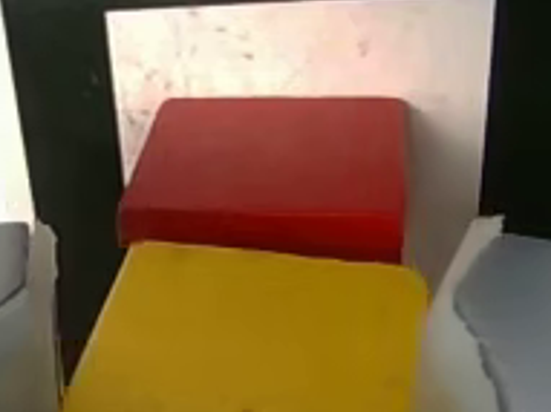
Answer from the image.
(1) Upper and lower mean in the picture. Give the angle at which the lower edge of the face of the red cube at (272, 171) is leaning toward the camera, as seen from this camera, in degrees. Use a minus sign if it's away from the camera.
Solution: 62
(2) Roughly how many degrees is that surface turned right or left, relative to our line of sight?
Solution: Left by 1 degree.
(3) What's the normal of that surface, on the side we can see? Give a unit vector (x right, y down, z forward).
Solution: x=0.00, y=-0.87, z=-0.49
